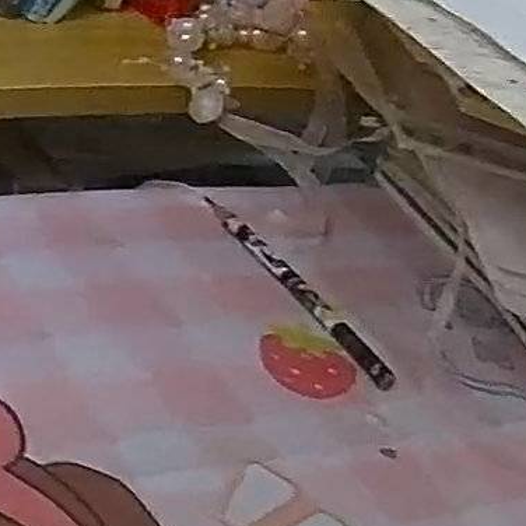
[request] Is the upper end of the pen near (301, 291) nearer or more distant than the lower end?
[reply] more distant
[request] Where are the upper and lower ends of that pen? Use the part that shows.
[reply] (205, 198) and (393, 387)
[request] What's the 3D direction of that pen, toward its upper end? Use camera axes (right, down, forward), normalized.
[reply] x=-0.57, y=-0.54, z=0.63
